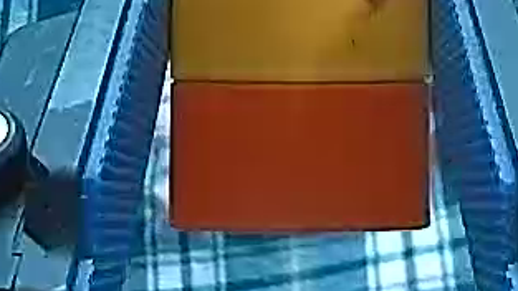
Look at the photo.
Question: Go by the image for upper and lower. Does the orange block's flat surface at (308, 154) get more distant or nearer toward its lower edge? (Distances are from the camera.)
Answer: more distant

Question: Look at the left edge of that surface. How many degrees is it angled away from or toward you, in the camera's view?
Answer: toward by 2 degrees

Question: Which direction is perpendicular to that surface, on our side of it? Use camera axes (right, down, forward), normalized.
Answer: x=-0.01, y=0.31, z=-0.95

